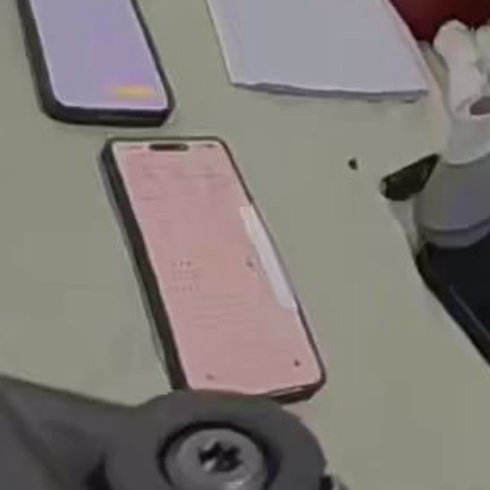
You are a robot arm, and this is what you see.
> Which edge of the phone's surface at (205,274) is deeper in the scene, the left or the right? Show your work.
Normal (right, down, forward): x=0.43, y=-0.61, z=-0.67
Result: right
